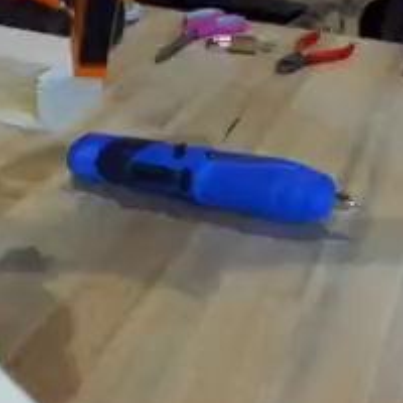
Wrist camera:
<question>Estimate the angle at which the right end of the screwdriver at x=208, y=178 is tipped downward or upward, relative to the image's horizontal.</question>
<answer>11 degrees down</answer>
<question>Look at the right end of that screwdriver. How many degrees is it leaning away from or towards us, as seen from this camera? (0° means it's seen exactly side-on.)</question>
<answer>16 degrees towards</answer>
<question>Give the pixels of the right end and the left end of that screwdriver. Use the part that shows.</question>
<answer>x=355, y=205 and x=67, y=151</answer>
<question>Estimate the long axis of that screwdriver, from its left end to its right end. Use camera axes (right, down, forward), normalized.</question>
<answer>[0.94, 0.20, -0.26]</answer>
